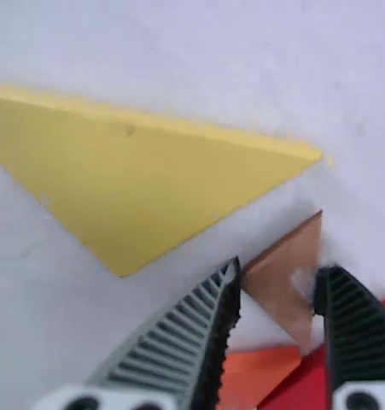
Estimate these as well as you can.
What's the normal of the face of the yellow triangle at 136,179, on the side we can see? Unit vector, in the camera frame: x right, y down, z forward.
x=-0.16, y=0.44, z=-0.88

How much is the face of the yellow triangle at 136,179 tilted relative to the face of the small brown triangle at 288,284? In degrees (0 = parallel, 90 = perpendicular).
3 degrees

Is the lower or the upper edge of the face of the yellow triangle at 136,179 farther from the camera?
lower

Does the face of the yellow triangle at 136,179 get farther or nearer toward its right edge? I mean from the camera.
nearer

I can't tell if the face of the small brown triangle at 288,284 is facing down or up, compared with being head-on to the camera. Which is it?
down

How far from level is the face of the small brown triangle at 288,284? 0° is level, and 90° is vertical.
2 degrees

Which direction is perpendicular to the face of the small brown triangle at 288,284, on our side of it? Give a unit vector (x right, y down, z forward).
x=-0.12, y=0.48, z=-0.87

